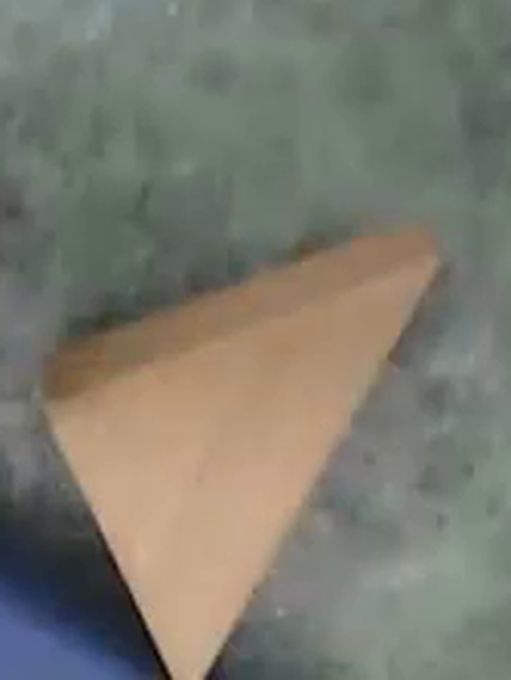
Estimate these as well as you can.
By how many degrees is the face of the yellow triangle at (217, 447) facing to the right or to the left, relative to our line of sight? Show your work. Normal (right, down, forward): [0.17, 0.56, -0.81]
Result: 11 degrees right
